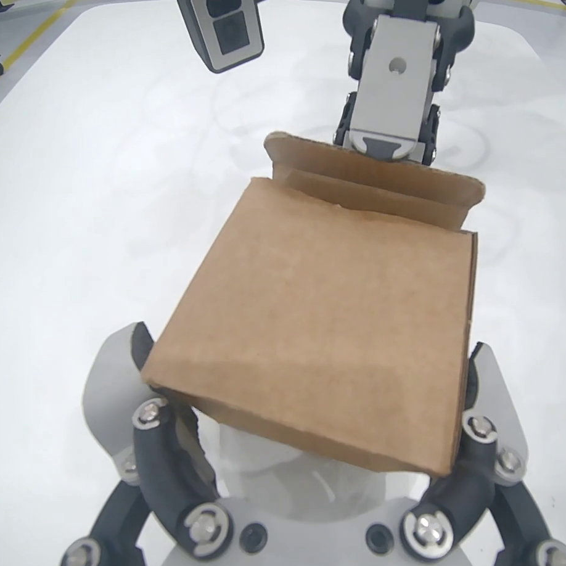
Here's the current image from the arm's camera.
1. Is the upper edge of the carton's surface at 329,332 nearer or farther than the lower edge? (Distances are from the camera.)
Farther.
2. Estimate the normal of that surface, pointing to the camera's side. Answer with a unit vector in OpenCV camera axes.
(-0.07, -0.58, -0.81)
